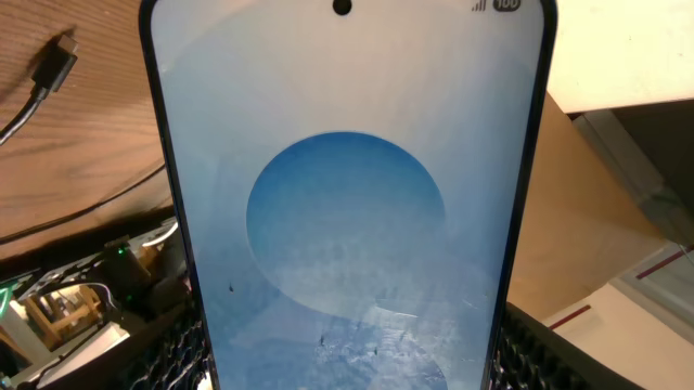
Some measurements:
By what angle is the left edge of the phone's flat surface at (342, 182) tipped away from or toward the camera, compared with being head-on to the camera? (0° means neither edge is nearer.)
3° away

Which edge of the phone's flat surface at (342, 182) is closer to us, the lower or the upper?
upper

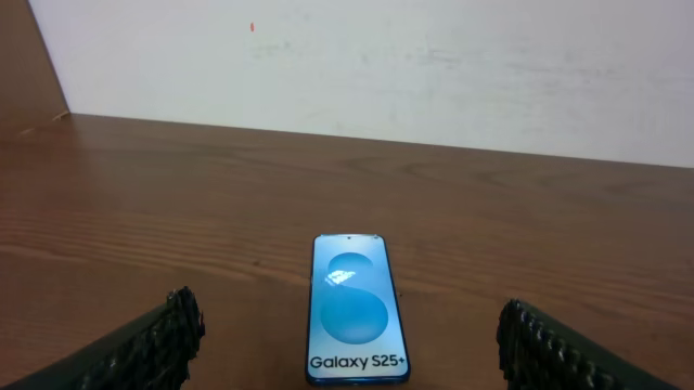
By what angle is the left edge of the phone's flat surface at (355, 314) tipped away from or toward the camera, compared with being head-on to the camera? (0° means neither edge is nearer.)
4° toward

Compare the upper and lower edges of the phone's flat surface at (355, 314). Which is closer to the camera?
lower

